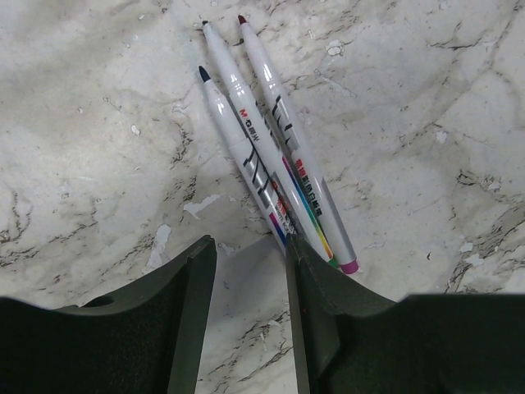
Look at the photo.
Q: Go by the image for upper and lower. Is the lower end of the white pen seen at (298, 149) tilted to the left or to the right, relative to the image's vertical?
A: right
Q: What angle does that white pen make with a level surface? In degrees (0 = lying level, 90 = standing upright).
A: 5°
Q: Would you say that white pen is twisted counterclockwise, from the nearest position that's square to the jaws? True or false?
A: true
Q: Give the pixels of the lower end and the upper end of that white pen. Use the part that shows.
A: (352, 273) and (240, 15)
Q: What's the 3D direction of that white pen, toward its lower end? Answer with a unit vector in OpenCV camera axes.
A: x=0.42, y=0.89, z=0.16
